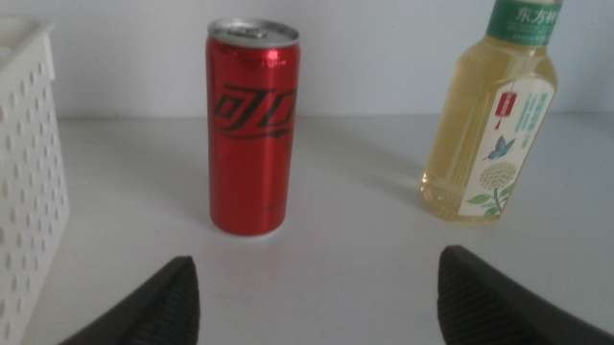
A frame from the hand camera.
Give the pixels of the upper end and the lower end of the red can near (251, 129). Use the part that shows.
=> (256, 18) and (247, 235)
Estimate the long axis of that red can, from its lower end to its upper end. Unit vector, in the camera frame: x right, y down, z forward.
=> x=0.11, y=-0.81, z=-0.58
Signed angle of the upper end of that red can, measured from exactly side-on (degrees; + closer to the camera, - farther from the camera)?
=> 32
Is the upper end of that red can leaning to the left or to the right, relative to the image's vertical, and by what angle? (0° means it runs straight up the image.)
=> To the right by 2°
